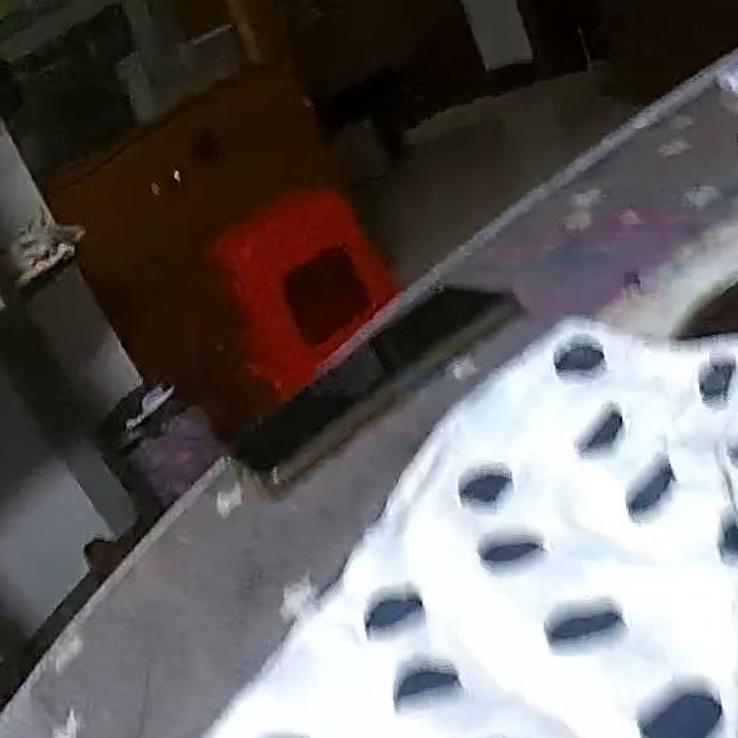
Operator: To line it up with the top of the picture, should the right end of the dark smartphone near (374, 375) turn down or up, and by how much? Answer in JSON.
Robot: {"turn": "down", "degrees": 37}
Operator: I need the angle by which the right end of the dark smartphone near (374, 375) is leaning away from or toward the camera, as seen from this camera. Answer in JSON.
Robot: {"direction": "away", "degrees": 18}
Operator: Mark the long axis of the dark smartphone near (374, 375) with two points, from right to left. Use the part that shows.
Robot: (505, 282) and (248, 476)
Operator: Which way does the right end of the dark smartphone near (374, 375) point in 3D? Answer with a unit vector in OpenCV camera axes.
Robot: x=0.77, y=-0.56, z=0.31
